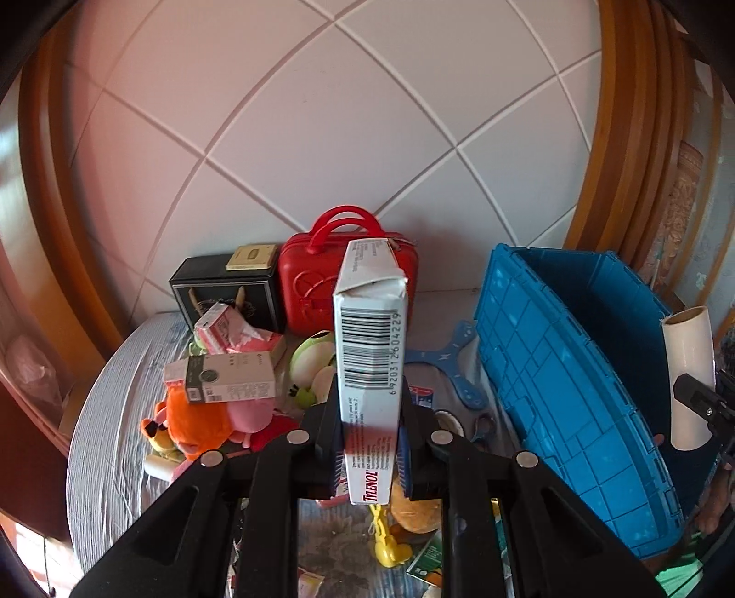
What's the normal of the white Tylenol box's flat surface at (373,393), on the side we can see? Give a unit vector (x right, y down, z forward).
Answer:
x=-0.10, y=0.38, z=-0.92
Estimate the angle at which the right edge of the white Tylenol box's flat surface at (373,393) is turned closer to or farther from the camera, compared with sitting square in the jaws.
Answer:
6° closer
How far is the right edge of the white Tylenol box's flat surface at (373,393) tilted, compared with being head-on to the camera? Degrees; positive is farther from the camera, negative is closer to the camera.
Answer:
-6
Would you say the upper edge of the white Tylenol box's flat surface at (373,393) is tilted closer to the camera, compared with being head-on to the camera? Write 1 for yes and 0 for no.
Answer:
1
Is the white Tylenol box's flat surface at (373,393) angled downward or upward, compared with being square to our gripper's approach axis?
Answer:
down
